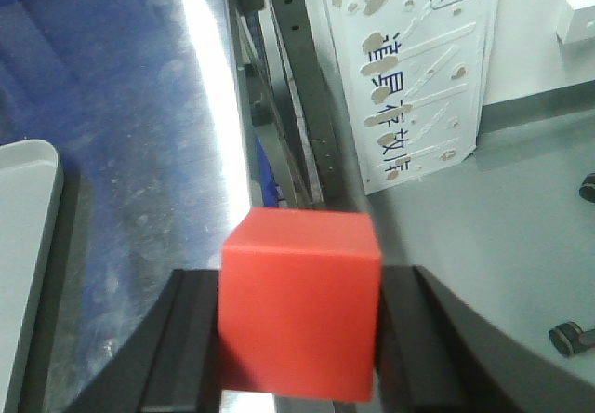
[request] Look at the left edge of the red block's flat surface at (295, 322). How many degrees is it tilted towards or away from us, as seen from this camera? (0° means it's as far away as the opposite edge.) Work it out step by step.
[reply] Normal (right, down, forward): [-0.05, 0.24, -0.97]
Result: away by 4°
